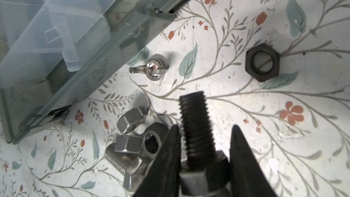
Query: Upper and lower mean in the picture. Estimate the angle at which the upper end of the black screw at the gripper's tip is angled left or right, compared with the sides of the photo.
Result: 7° left
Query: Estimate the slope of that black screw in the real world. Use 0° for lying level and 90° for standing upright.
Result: 21°
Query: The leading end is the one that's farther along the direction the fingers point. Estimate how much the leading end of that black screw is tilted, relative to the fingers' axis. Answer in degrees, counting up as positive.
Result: 32
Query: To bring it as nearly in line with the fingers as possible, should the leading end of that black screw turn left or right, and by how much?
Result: Turn it 13° right
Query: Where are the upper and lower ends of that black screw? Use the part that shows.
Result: 192,92 and 202,168
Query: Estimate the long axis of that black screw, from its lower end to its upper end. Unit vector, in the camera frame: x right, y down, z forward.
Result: x=-0.11, y=-0.96, z=0.24
